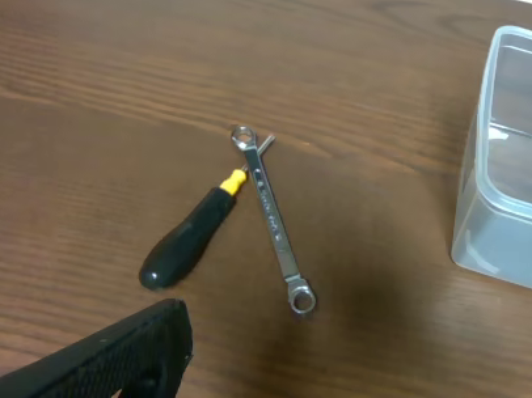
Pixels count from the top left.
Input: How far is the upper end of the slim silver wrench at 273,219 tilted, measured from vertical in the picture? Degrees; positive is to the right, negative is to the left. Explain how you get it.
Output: Ends: upper 241,125; lower 305,314
Result: -19
